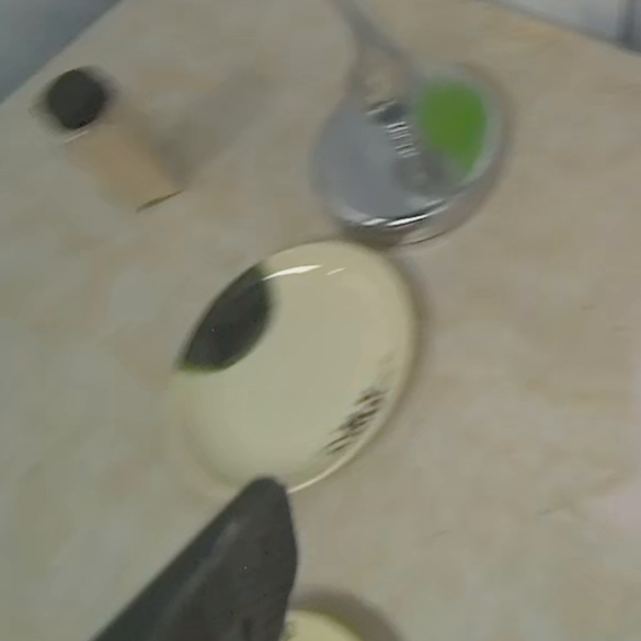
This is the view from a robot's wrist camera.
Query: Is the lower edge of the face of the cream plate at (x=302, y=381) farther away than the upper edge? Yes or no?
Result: No.
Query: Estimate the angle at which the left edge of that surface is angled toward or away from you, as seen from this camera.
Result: 26° away.
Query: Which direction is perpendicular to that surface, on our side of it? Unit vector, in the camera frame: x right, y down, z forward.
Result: (-0.40, -0.39, -0.83)
